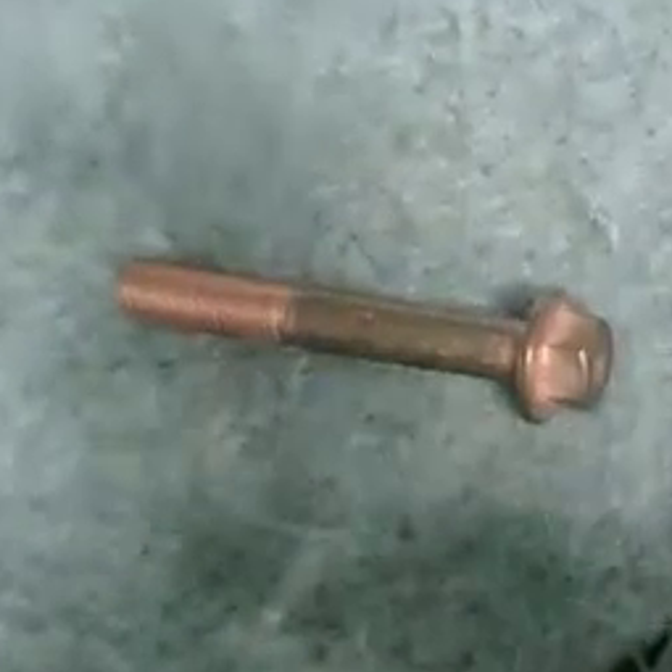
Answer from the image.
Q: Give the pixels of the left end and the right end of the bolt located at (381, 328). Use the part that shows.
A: (116, 284) and (611, 367)
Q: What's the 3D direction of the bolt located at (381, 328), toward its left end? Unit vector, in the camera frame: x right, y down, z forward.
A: [-0.89, -0.15, 0.44]
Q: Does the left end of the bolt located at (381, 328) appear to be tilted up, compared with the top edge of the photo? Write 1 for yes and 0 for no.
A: 1
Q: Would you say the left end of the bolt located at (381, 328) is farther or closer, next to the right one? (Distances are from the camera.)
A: farther
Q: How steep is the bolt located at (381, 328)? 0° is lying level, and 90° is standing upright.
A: 5°
